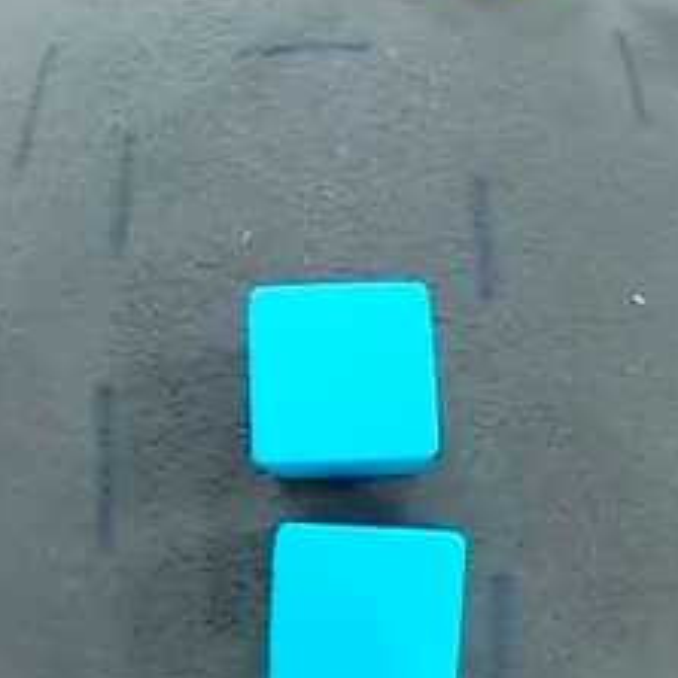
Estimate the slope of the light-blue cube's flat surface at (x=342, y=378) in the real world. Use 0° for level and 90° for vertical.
0°.
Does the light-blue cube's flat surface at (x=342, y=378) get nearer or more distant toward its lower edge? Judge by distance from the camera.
Nearer.
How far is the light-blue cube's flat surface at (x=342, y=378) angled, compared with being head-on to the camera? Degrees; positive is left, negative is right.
2
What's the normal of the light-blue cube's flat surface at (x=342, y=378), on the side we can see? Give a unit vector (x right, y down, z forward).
[-0.04, -0.30, -0.95]
